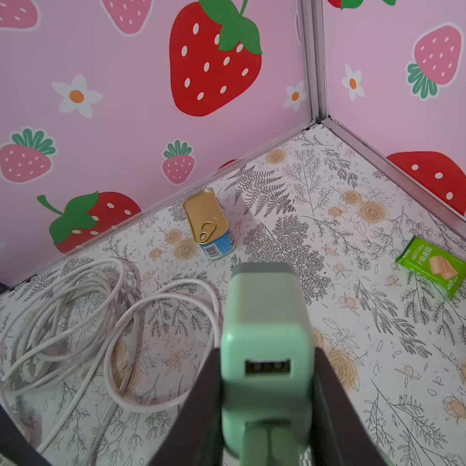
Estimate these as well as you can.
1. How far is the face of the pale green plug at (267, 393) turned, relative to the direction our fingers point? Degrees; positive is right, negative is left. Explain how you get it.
Normal (right, down, forward): (-0.09, 0.24, -0.97)
Fingers: (0.09, -0.54, 0.84)
Result: 1
